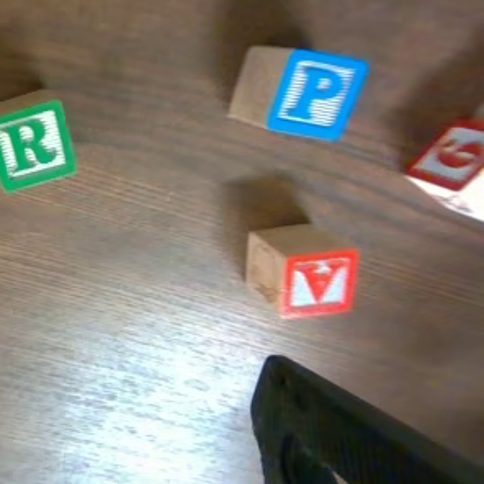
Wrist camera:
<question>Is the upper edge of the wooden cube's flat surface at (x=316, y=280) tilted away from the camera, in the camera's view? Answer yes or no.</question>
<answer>no</answer>
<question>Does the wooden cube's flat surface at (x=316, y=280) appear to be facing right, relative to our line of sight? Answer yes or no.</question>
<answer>yes</answer>
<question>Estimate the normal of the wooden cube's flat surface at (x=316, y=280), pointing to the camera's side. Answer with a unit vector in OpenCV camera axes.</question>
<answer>(0.52, 0.25, -0.82)</answer>
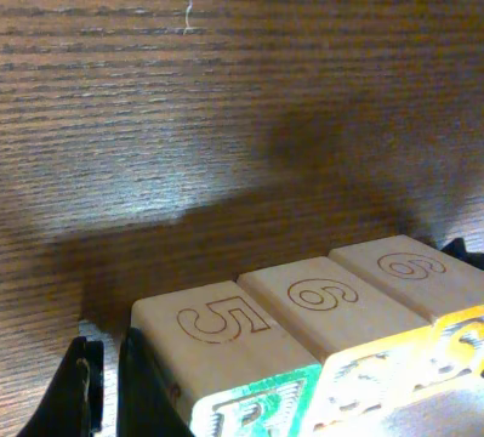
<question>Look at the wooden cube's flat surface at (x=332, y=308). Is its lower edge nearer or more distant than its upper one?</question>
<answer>nearer</answer>
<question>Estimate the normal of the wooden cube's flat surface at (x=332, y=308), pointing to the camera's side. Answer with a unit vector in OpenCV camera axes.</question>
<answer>(0.15, -0.89, -0.44)</answer>
